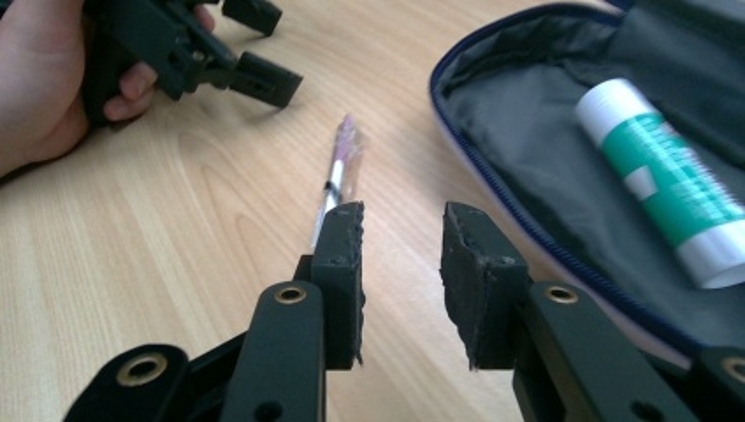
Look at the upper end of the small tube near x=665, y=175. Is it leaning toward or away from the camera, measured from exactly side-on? Away.
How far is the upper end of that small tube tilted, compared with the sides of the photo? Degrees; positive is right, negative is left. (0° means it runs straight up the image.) -37
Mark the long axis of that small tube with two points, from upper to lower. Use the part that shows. x=598, y=85 and x=744, y=280
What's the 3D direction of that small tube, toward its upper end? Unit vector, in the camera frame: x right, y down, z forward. [-0.10, -0.80, 0.59]
